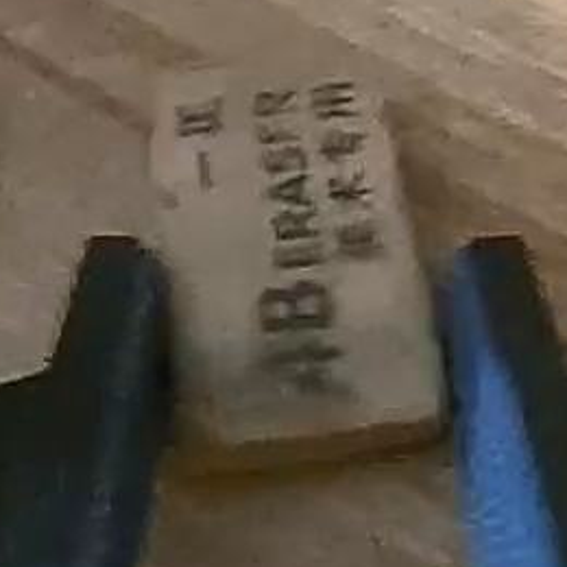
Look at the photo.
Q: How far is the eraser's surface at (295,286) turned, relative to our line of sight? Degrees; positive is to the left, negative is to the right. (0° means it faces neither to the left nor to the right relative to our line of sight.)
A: 1
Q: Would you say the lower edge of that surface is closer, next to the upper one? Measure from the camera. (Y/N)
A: Y
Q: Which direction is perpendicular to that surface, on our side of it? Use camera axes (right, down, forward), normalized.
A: [-0.03, -0.35, -0.93]
